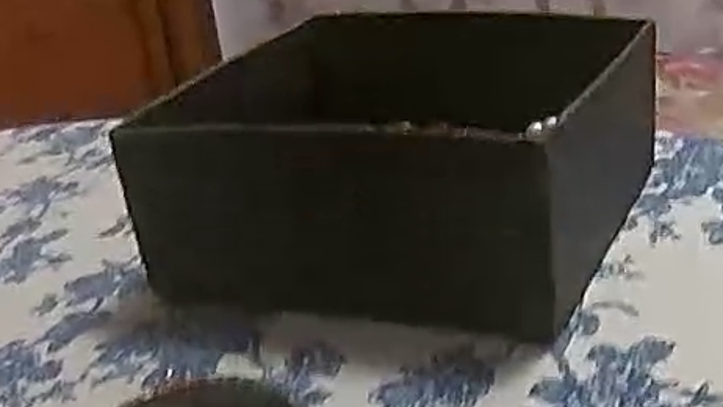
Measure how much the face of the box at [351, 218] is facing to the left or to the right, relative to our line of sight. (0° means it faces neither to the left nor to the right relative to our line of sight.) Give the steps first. Normal (right, down, forward): [-0.43, 0.44, -0.79]
Result: To the left by 29°
